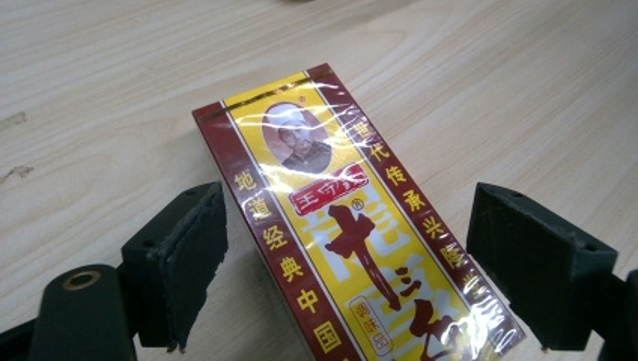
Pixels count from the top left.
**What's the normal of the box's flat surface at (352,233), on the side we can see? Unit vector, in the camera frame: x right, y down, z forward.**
[0.10, -0.44, -0.89]

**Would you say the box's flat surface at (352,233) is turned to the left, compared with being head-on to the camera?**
no

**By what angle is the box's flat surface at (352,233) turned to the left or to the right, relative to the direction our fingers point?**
8° to the right

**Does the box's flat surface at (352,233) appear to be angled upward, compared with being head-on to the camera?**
yes

